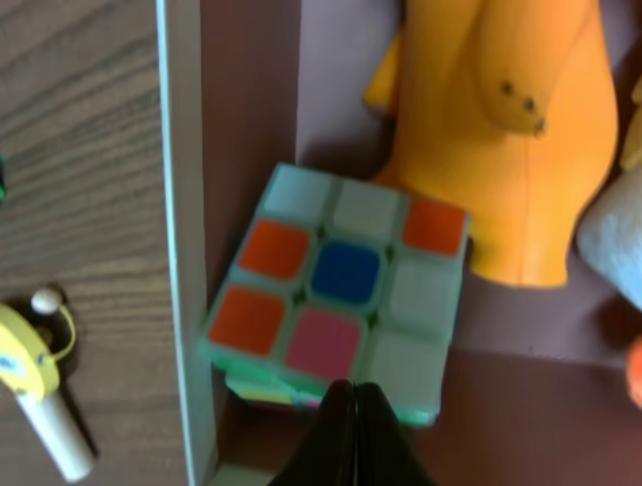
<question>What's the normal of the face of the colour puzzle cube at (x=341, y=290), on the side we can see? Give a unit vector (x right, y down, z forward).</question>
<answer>[-0.05, -0.39, -0.92]</answer>
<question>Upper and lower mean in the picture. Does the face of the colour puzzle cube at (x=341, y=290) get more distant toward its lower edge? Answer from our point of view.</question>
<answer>No</answer>
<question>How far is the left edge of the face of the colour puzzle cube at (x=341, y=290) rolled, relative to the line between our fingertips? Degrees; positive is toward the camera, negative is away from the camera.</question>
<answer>1</answer>
